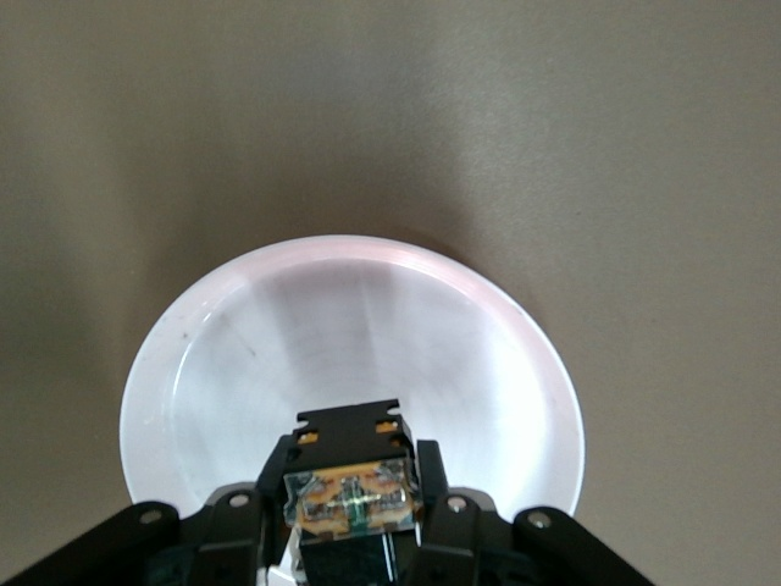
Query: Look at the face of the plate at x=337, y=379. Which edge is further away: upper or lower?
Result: The lower edge
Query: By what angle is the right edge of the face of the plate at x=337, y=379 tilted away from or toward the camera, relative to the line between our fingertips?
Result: Toward the camera by 3 degrees
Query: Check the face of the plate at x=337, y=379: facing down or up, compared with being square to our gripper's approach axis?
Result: Down
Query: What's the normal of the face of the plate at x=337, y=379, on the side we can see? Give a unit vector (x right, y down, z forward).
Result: [-0.04, 0.25, -0.97]
